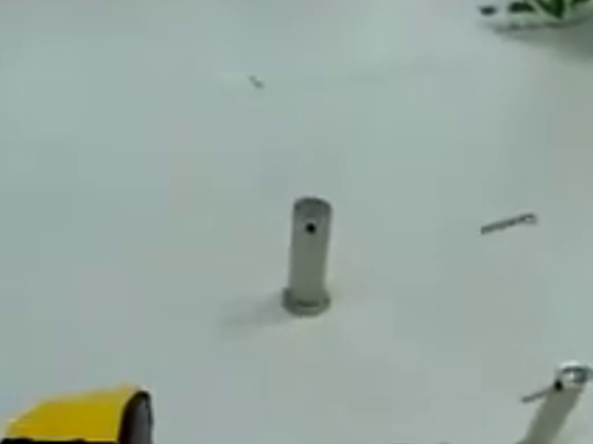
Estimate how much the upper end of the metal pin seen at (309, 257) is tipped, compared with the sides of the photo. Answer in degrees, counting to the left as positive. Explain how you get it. Ends: upper (313, 199); lower (305, 315)
Result: -4
